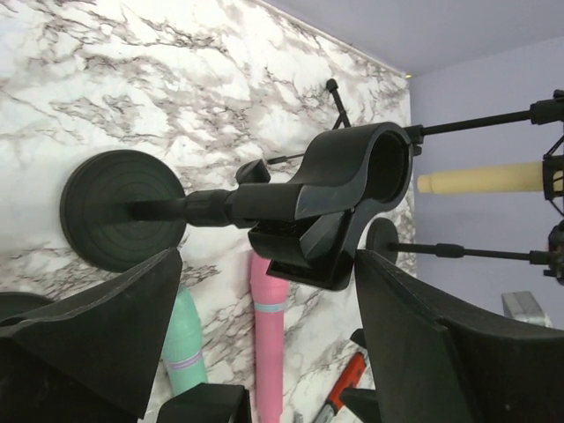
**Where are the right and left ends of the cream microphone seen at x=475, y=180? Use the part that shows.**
x=542, y=175 and x=417, y=185

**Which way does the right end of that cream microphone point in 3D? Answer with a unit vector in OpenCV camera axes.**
x=0.72, y=-0.04, z=-0.69

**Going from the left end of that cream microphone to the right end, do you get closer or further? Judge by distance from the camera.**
closer

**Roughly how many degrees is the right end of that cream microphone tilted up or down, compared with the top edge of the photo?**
5 degrees up

